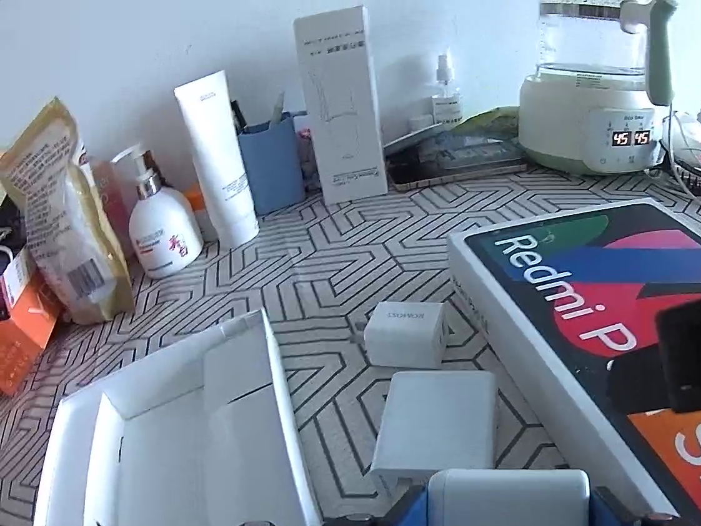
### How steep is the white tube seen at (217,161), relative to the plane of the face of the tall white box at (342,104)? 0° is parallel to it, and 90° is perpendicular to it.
5°.

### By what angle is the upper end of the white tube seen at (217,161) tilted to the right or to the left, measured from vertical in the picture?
Left by 13°.

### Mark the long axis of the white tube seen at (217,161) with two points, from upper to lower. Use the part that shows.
(201,77) and (239,245)

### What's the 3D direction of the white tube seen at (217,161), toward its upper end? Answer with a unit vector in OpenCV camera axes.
[-0.21, -0.89, -0.40]

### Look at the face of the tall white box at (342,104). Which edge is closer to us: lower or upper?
Upper.

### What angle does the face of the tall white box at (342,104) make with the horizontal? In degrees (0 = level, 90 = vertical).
90°.

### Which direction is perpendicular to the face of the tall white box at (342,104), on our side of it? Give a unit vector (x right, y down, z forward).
[-0.05, 0.49, -0.87]

